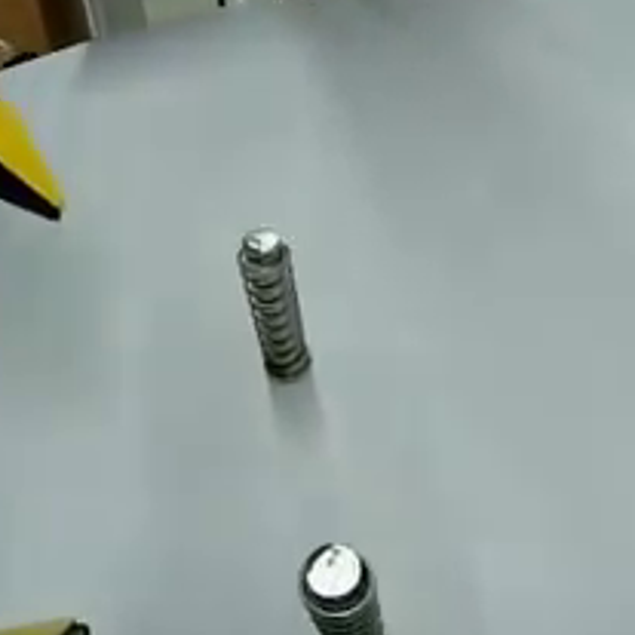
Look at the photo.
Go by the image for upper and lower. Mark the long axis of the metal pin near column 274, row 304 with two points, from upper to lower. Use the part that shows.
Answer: column 259, row 230 and column 290, row 378
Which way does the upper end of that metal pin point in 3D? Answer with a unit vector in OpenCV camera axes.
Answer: x=-0.11, y=-0.69, z=-0.72
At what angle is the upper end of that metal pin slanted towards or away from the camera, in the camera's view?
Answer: Towards by 45 degrees
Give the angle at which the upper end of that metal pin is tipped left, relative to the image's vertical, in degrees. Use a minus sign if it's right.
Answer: 12
